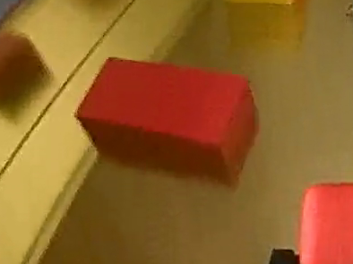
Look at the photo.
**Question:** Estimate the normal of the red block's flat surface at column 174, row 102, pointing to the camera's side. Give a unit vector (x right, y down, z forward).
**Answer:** (-0.32, -0.49, -0.81)

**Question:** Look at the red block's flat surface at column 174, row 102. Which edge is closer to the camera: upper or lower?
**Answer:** the lower edge

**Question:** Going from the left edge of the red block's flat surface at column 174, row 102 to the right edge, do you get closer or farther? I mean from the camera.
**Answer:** closer

